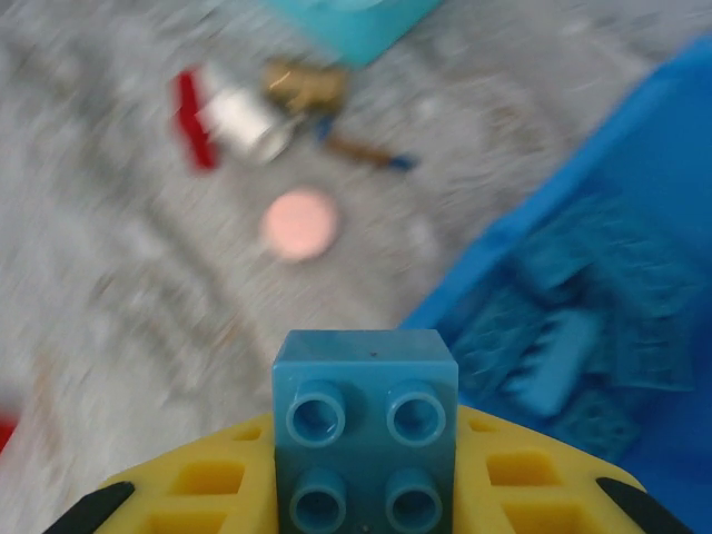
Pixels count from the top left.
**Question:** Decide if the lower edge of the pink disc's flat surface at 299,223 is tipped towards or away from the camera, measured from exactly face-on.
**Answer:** Towards the camera

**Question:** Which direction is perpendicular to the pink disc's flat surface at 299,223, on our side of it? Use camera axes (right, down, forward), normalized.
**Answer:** x=0.00, y=-0.24, z=-0.97

